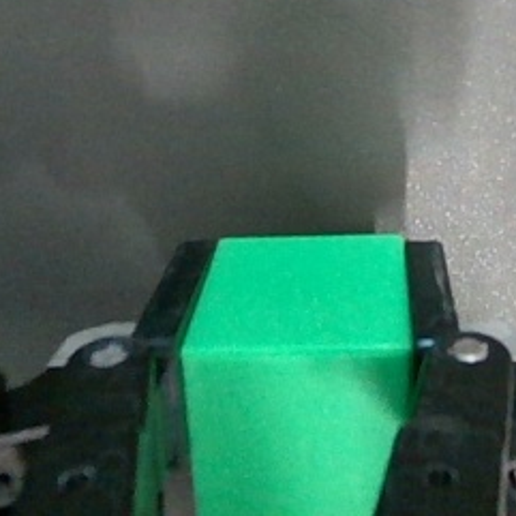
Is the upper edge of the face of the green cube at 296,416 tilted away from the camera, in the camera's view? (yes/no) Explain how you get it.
Normal (right, down, forward): x=-0.11, y=0.47, z=-0.88
Result: No
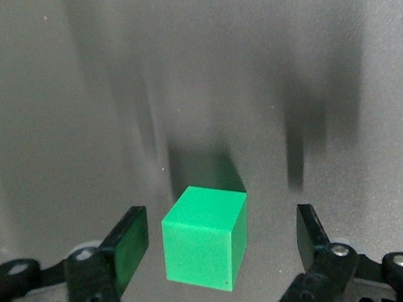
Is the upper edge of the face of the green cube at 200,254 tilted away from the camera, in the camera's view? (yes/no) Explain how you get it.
Normal (right, down, forward): x=-0.33, y=0.31, z=-0.89
Result: No
